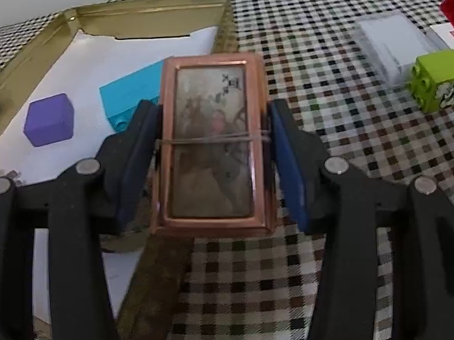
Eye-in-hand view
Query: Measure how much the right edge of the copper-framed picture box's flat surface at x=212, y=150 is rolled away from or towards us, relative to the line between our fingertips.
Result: Towards us by 6°
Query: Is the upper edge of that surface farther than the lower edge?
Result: Yep
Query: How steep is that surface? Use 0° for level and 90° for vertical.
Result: 30°
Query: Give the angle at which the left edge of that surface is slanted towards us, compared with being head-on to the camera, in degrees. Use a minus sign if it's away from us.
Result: -6
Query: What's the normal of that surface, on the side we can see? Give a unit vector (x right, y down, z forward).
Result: [-0.05, -0.08, -1.00]
